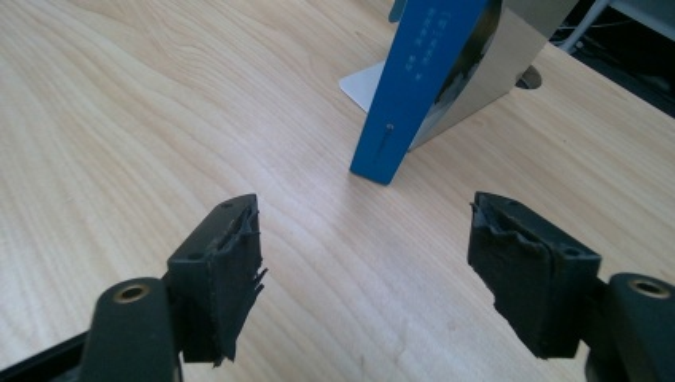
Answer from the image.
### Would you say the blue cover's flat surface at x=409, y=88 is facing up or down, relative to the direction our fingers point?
down

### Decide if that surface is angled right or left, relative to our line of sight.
left

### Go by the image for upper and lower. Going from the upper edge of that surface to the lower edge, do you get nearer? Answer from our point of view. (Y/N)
N

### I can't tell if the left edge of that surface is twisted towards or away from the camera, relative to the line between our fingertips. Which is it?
away

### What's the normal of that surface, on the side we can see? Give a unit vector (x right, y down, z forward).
(-0.34, 0.75, -0.56)

